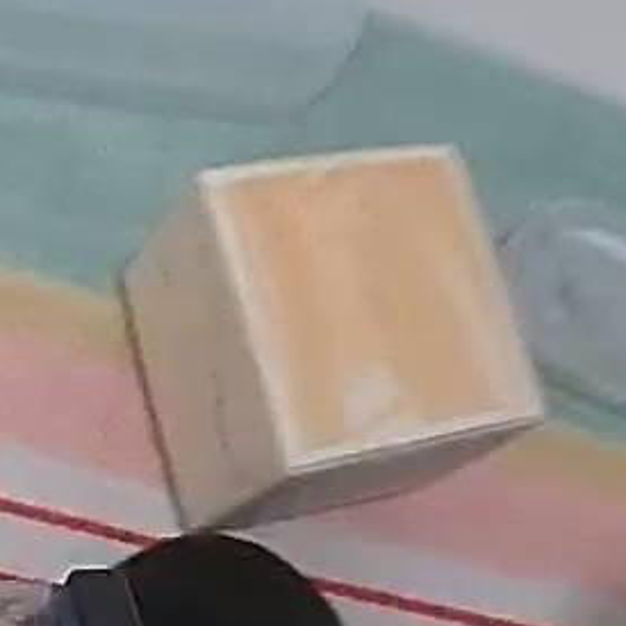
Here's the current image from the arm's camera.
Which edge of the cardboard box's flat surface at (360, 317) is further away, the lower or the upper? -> The upper edge.
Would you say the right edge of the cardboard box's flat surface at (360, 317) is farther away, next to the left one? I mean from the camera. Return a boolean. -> True
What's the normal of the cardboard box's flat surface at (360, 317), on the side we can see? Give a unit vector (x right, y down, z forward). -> [0.40, -0.36, -0.84]
